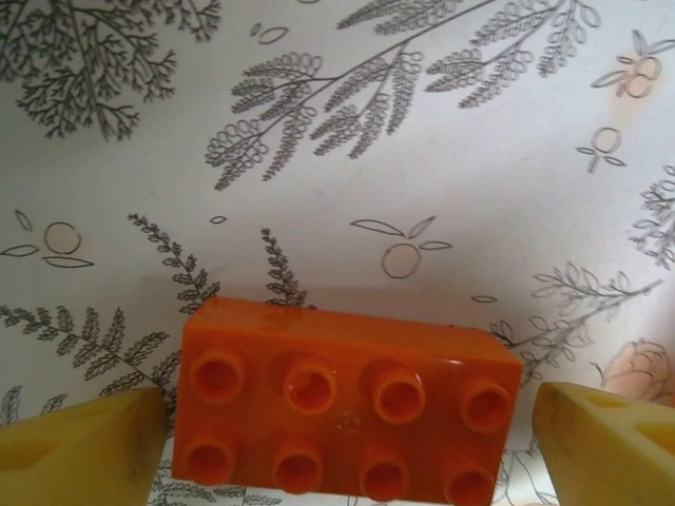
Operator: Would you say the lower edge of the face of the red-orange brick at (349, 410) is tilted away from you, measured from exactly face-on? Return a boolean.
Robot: true
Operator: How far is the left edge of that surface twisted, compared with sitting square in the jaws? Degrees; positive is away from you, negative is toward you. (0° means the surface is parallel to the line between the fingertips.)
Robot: -1
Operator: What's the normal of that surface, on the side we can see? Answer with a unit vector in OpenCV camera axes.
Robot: [0.00, 0.14, -0.99]
